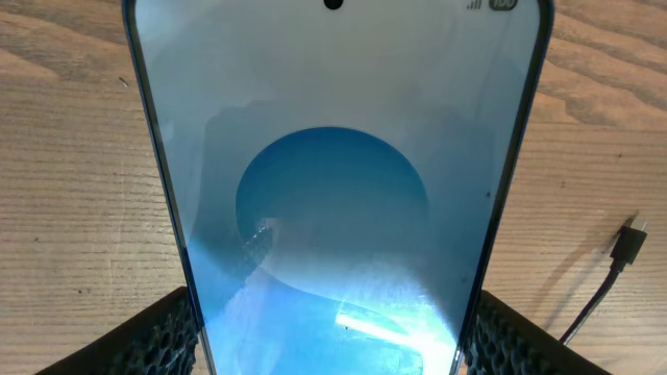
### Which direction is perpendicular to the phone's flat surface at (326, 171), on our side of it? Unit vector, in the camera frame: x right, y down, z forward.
[-0.07, 0.41, -0.91]

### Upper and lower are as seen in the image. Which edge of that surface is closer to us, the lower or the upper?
Upper.

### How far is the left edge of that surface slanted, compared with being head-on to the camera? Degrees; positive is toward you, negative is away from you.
-5

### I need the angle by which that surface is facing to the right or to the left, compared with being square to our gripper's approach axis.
3 degrees left.

